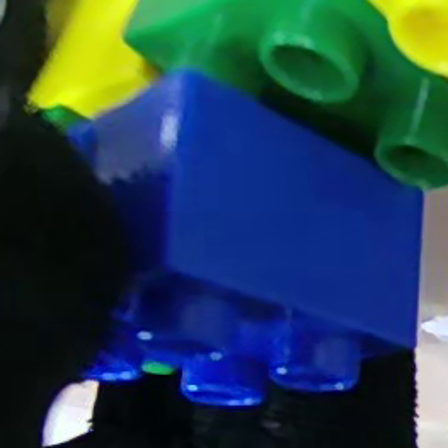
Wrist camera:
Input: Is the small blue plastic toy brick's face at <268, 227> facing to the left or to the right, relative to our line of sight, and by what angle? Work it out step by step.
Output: Normal (right, down, forward): (0.52, -0.20, -0.83)
Result: 34° right.
